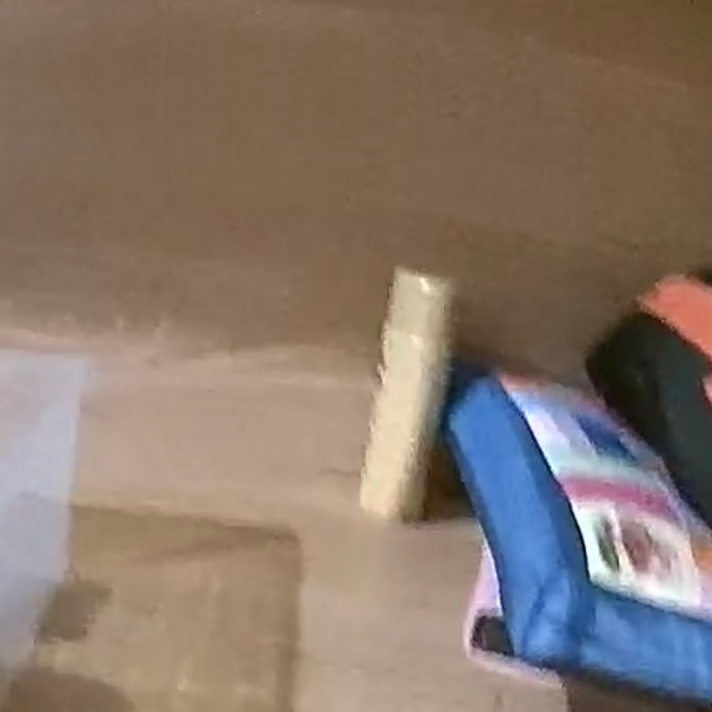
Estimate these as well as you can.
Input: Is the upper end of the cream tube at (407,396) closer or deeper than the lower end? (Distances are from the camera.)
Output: closer
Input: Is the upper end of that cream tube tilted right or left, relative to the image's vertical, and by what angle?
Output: right by 9 degrees
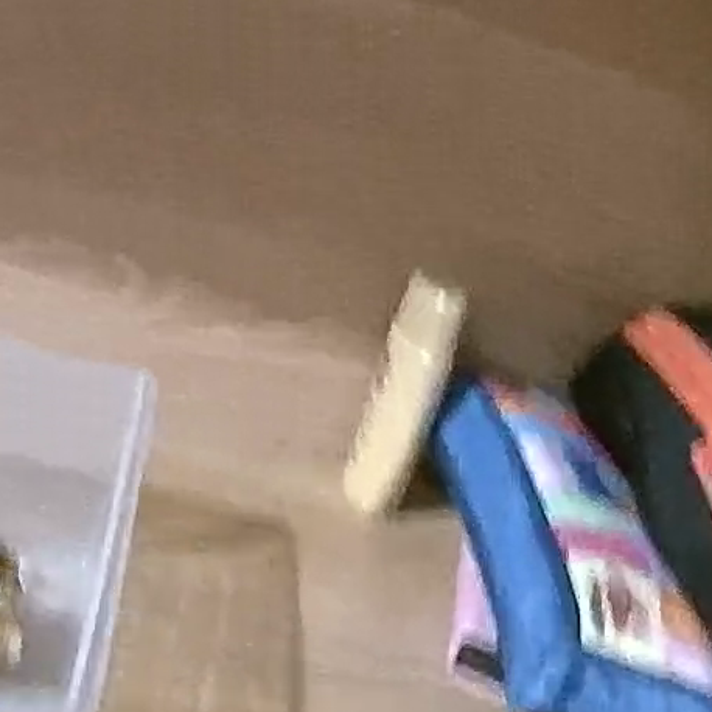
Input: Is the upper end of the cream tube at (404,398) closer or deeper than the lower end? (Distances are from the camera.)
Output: closer
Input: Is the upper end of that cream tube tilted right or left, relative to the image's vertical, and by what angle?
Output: right by 19 degrees
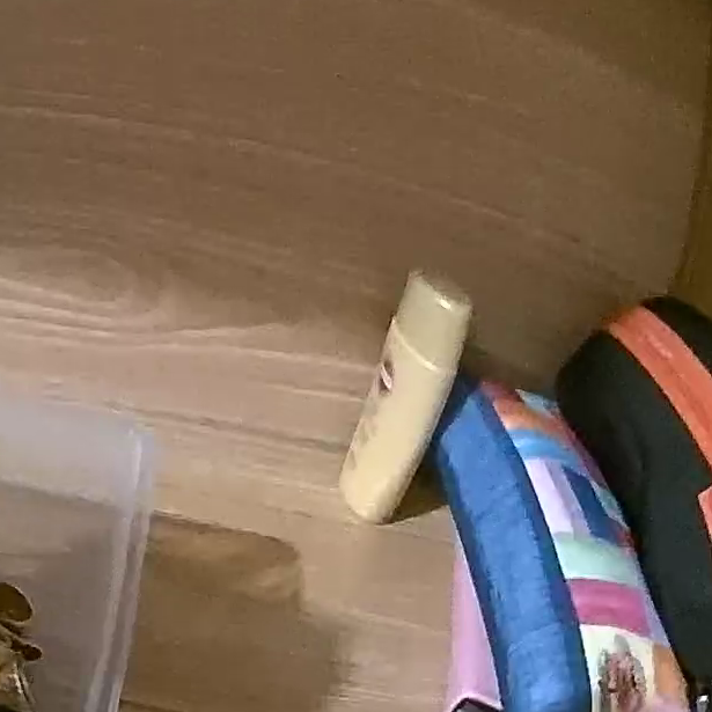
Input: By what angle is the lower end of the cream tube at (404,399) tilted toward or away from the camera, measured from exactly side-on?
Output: away from the camera by 26 degrees
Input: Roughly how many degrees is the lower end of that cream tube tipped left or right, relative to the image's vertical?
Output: left by 18 degrees
